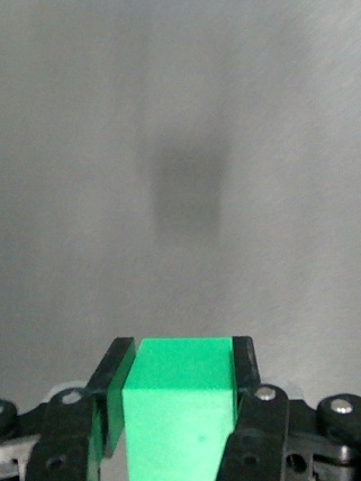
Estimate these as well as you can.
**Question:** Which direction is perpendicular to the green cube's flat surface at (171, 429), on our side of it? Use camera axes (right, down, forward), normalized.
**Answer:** [-0.12, 0.15, -0.98]

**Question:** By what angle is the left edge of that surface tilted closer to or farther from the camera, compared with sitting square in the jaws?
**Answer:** farther by 3°

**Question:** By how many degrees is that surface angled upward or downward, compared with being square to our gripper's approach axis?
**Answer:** 0°

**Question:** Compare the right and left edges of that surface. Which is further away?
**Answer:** left

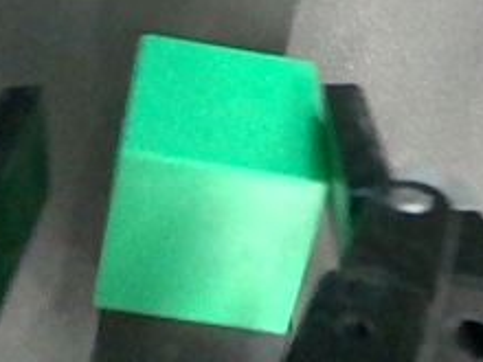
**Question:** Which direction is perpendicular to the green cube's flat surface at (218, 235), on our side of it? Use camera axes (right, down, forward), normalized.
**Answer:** [0.00, 0.59, -0.81]

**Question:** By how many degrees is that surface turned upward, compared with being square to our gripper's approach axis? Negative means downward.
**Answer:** -9

